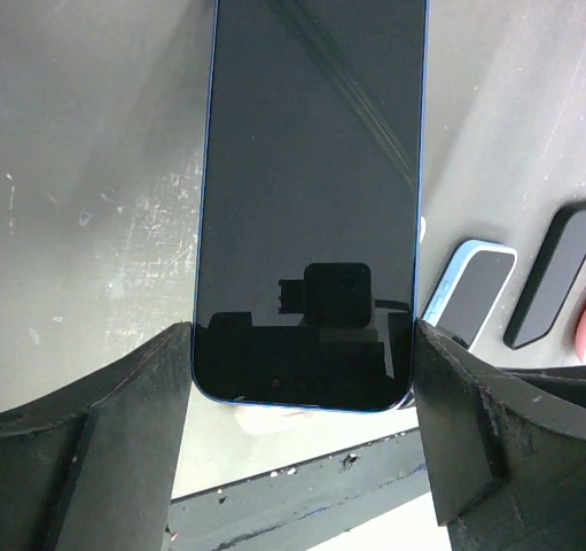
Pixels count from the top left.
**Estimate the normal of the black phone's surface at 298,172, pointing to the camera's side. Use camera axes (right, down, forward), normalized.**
(-0.02, 0.07, -1.00)

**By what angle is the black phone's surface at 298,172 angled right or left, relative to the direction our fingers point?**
1° right.

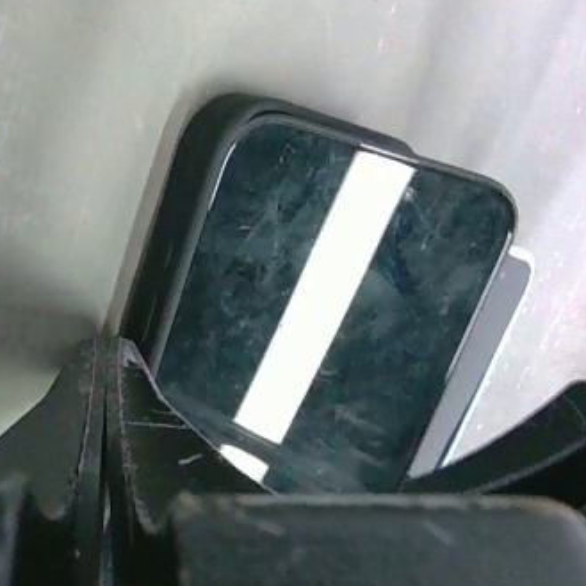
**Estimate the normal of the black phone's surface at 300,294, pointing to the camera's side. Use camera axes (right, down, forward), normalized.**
(0.62, 0.36, -0.69)

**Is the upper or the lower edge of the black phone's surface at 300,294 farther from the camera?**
The lower edge.

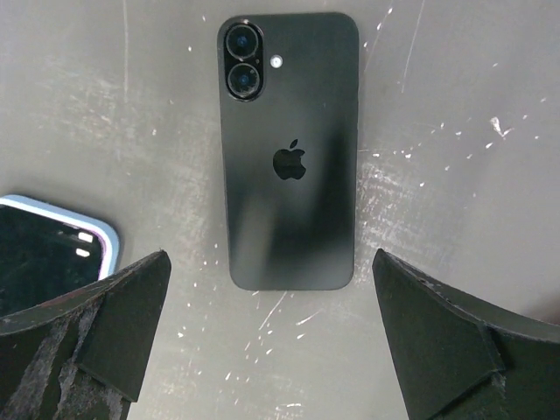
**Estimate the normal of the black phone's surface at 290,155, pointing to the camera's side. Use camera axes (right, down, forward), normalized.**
(-0.02, 0.21, -0.98)

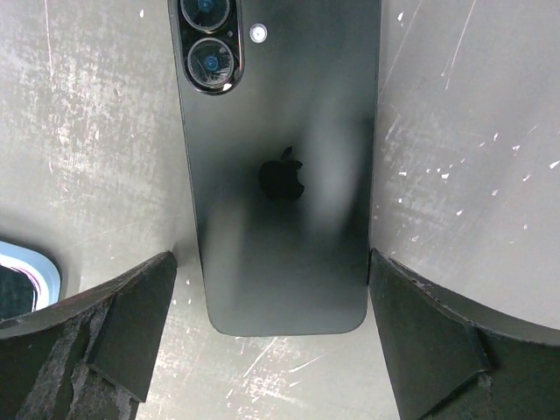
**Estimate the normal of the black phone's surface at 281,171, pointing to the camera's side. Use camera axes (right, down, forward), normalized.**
(0.00, 0.32, -0.95)

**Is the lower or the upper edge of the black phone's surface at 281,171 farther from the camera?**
The lower edge.

